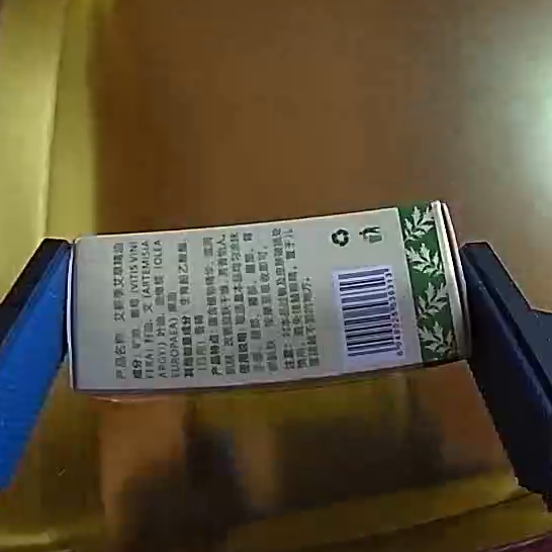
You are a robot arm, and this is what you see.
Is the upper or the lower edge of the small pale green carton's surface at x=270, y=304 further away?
the upper edge
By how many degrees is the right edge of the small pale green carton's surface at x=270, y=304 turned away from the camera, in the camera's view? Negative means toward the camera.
-4
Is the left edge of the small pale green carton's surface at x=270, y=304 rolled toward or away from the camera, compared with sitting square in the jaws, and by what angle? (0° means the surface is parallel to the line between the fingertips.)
away from the camera by 5 deg
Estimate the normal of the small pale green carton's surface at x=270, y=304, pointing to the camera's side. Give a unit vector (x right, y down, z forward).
x=-0.05, y=-0.25, z=-0.97
